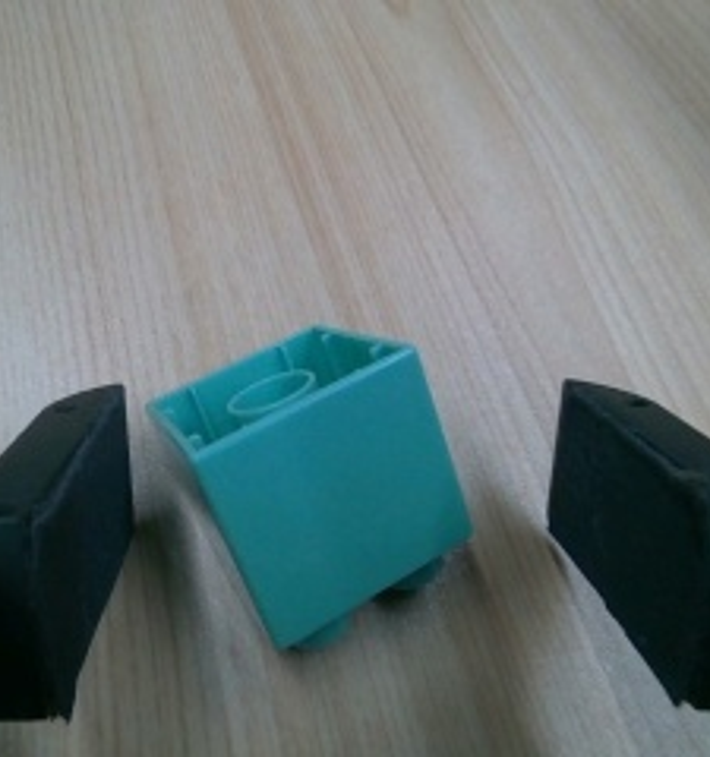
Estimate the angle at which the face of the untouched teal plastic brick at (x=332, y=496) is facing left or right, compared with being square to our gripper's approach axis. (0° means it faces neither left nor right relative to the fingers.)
18° right
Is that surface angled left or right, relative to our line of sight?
right
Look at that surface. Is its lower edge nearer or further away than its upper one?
further away
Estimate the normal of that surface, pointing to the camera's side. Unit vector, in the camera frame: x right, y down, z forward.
x=0.40, y=0.15, z=-0.90
